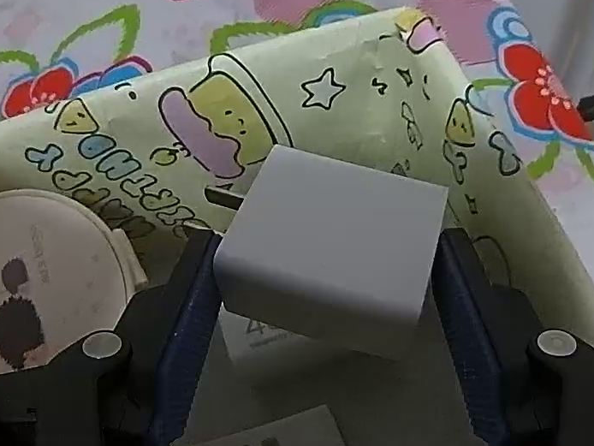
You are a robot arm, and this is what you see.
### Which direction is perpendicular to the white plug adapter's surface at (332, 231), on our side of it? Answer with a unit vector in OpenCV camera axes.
[-0.03, -0.55, -0.83]

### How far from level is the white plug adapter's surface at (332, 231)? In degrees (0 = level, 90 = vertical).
9 degrees

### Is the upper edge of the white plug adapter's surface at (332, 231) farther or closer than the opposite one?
farther

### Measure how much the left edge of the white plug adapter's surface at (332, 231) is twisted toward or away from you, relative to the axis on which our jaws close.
toward me by 1 degree

